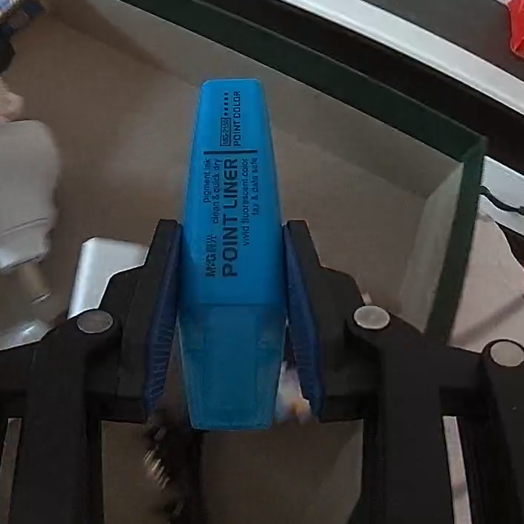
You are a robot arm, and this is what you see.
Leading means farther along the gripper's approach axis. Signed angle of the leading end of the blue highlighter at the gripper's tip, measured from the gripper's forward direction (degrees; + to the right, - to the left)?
-1

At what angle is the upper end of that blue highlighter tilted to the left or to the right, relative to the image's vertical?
1 deg left

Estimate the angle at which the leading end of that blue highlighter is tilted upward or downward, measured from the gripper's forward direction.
33 deg up

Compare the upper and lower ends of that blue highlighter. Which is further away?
upper

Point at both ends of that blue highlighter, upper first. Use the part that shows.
231,80 and 236,430

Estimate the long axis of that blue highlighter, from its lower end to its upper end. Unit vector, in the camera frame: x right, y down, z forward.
(-0.05, -0.91, 0.41)

